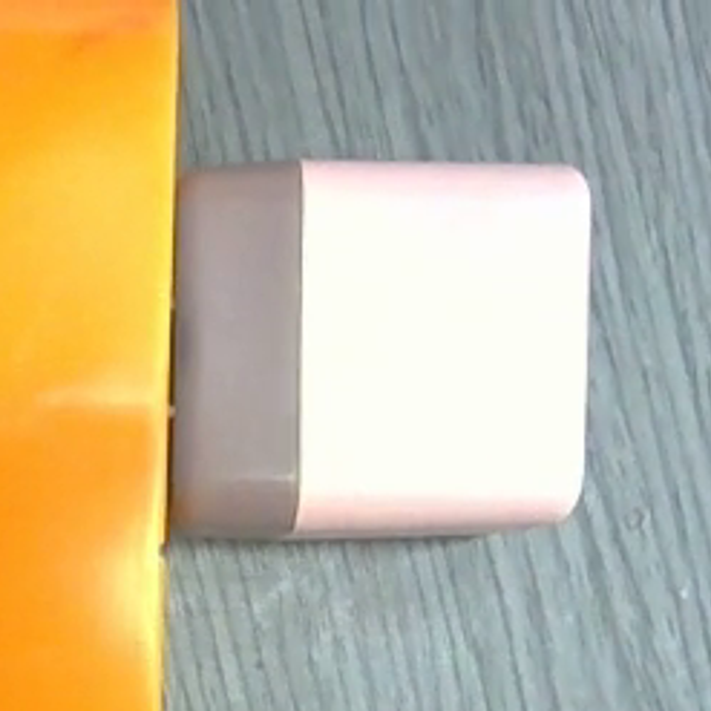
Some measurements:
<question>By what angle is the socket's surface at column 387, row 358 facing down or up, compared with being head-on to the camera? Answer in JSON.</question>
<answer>{"direction": "up", "degrees": 11}</answer>
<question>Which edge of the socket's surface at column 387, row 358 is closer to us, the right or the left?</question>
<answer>The left edge</answer>
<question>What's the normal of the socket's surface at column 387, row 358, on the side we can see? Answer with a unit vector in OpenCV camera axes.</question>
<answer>x=0.32, y=-0.18, z=-0.93</answer>
